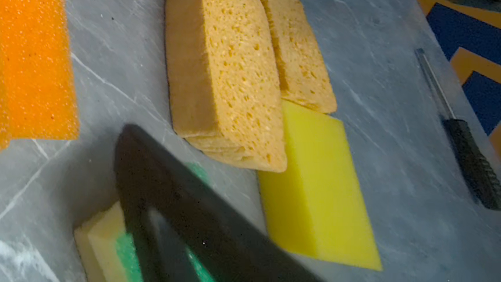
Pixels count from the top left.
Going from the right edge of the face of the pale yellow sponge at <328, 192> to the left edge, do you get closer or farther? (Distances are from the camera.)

Closer

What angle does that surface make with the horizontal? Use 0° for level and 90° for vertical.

1°

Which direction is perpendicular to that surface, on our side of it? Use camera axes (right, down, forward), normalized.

(0.86, -0.08, -0.50)

